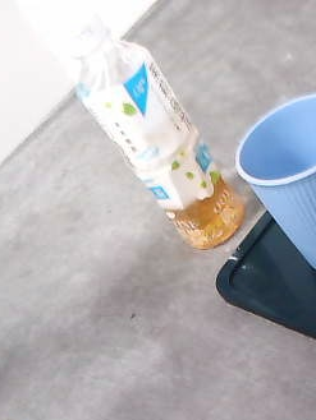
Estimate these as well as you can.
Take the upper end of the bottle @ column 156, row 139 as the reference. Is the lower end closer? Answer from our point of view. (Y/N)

N

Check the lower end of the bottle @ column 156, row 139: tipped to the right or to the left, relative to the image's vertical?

To the right

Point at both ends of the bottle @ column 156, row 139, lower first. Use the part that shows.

column 225, row 240 and column 78, row 25

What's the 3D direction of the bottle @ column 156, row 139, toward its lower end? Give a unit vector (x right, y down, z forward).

x=0.50, y=0.65, z=0.57

